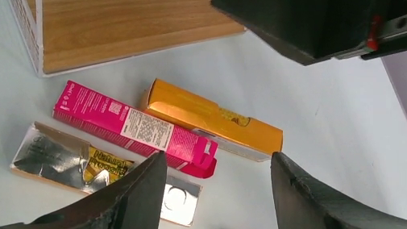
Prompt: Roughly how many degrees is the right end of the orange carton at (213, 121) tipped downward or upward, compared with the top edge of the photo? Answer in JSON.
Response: {"direction": "down", "degrees": 24}

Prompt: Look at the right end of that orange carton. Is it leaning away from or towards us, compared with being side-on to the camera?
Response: Away.

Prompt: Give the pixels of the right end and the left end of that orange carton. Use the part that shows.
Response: (279, 151) and (145, 91)

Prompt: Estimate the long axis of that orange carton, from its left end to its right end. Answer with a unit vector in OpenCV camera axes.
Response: x=0.86, y=0.39, z=0.34

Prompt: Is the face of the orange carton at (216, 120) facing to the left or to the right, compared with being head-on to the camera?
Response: Right.

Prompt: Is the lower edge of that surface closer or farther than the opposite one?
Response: Closer.

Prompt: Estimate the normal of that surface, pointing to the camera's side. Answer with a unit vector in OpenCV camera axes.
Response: x=0.42, y=-0.22, z=-0.88

